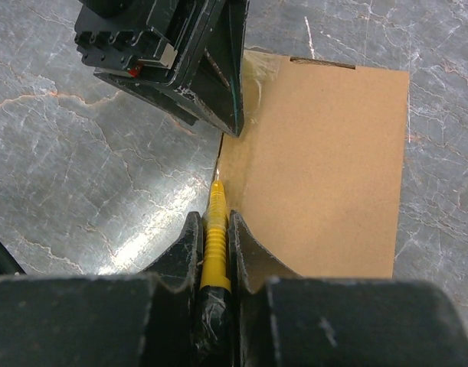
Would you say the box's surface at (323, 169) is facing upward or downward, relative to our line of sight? Up.
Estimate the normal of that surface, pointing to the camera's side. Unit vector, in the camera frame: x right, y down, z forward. x=0.02, y=-0.14, z=-0.99
